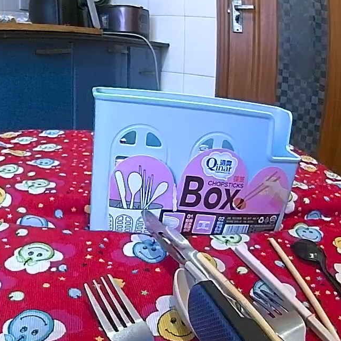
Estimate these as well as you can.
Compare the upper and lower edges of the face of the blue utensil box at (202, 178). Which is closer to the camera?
upper
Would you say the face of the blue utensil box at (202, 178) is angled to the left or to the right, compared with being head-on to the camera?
right
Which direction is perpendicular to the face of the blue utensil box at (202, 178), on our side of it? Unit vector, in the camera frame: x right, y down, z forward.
[0.25, 0.33, -0.91]
